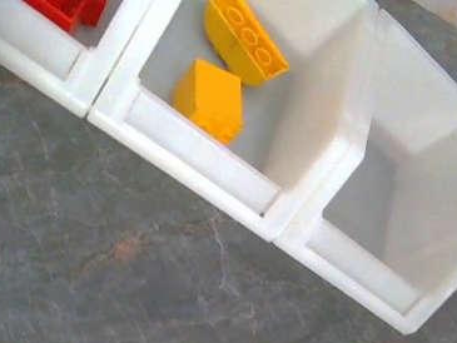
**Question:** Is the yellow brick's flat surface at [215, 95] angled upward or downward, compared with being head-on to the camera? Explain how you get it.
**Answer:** Normal (right, down, forward): x=0.51, y=-0.49, z=-0.71
Result: Upward.

